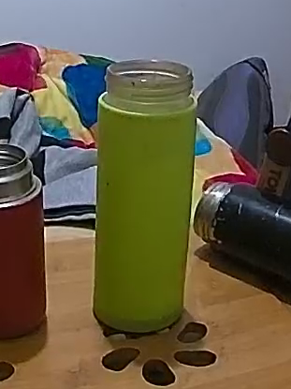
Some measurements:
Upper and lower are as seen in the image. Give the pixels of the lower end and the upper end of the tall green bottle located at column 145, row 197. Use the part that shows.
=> column 136, row 331 and column 150, row 61
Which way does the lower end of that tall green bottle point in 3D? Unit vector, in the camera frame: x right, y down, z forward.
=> (-0.04, 0.91, 0.40)
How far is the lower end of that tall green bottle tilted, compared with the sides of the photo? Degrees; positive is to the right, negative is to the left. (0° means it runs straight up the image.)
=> -3
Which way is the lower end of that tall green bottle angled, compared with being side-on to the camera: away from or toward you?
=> away from me
